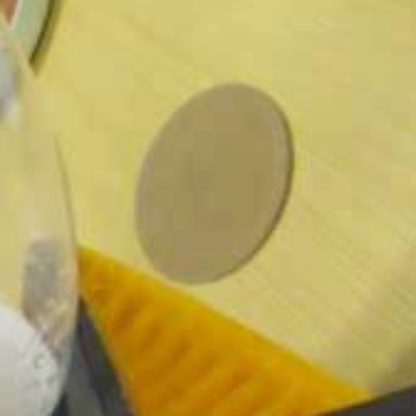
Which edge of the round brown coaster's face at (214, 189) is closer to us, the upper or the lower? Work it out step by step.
Normal (right, down, forward): x=-0.76, y=-0.23, z=-0.61
Result: the lower edge

